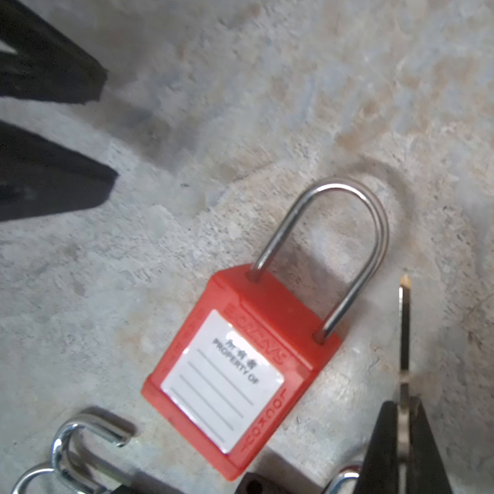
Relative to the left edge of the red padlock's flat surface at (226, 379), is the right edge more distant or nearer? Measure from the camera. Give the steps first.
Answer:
Normal (right, down, forward): (-0.59, 0.10, -0.80)
Result: nearer
